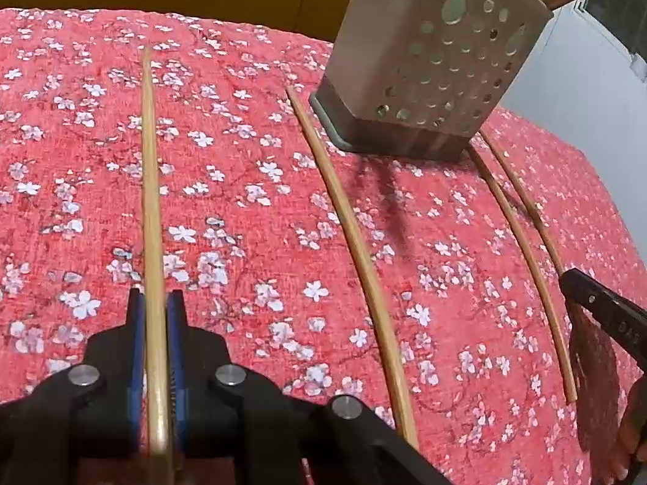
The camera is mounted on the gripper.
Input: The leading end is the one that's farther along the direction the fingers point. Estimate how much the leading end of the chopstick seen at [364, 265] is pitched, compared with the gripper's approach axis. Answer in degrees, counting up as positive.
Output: 36
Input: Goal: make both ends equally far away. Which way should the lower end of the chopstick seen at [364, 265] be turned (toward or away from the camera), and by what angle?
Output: turn it 32° away from the camera
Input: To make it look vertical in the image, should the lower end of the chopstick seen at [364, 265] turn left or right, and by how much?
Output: turn it 19° left
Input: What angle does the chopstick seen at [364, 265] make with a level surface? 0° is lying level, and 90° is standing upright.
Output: 1°
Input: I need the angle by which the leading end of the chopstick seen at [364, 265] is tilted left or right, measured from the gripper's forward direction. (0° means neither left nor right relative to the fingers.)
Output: 1° left
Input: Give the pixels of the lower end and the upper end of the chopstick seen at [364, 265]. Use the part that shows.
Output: [409, 452] and [286, 86]
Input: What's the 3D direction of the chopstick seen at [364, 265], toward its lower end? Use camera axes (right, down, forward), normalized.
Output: [0.28, 0.83, -0.49]
